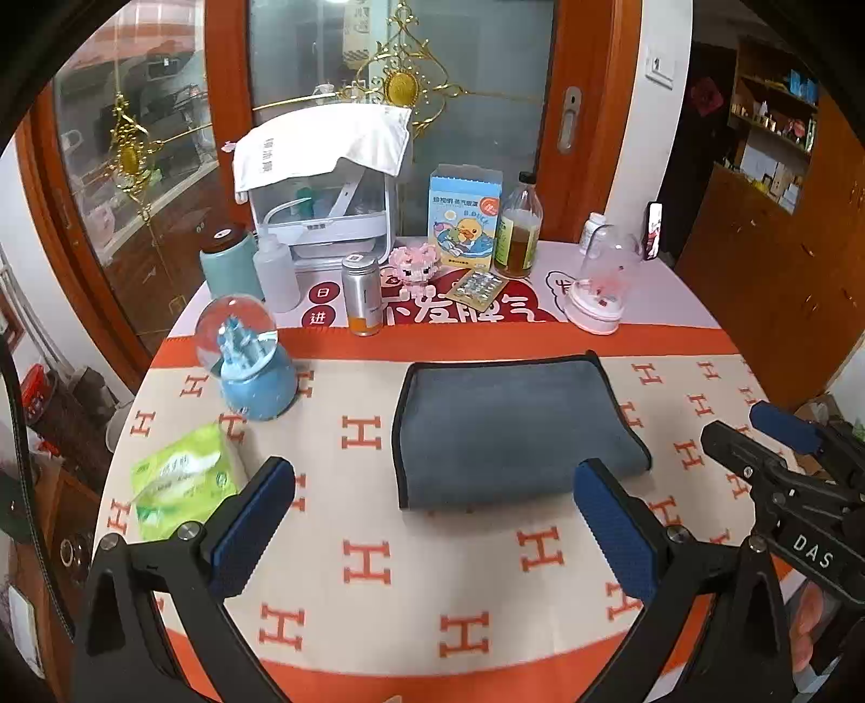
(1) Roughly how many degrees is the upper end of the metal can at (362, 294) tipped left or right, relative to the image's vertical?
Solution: Left by 6°.
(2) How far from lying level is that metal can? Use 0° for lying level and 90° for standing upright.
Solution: 82°.
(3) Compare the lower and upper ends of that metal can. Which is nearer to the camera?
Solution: The upper end.
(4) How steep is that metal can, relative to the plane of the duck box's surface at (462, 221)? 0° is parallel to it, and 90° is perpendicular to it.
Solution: 6°.
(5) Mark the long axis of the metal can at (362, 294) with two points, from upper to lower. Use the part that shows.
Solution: (357, 252) and (367, 335)
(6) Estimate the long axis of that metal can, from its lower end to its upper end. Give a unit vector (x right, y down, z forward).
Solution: (0.01, -0.78, -0.62)
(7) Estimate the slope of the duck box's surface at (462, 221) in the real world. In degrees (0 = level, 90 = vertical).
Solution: 89°.
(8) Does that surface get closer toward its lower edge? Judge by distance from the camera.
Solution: No.
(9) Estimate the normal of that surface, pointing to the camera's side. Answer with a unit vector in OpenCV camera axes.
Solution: (-0.17, 0.70, -0.70)
